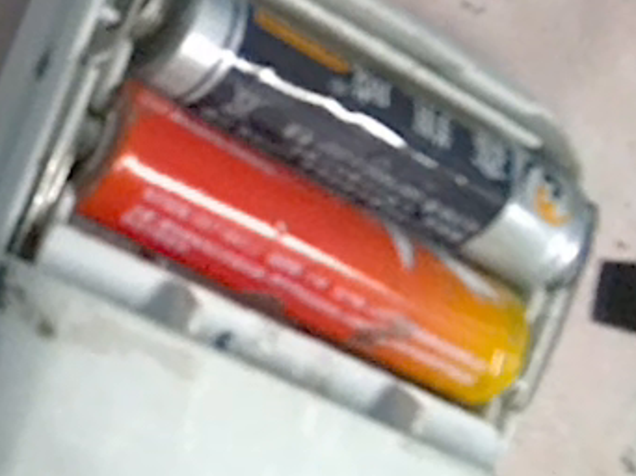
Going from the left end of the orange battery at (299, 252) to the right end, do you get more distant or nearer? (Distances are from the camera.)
More distant.

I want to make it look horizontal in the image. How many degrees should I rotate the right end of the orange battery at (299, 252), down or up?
Turn it 28 degrees up.

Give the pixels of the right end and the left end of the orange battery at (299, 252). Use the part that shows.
(519, 371) and (101, 145)

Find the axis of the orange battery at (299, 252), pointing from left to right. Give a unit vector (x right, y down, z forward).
x=0.74, y=0.39, z=0.55

